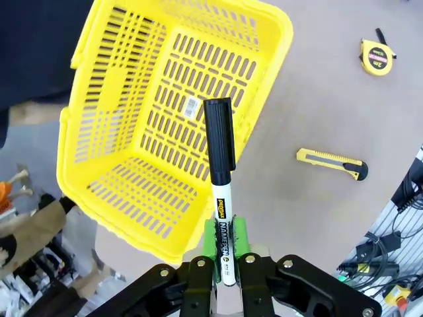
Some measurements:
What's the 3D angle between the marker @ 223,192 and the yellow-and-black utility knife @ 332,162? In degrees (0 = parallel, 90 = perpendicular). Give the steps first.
Ends: upper 218,98; lower 226,285
Axis, lower to upper (right, down, forward): (-0.06, -0.98, -0.19)
Other ends: right 368,171; left 297,153
Other axis, left to right: (0.94, 0.23, -0.26)
Result: 77°

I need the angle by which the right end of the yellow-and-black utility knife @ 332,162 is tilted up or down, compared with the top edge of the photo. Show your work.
Ends: right 368,171; left 297,153
Result: down by 14°

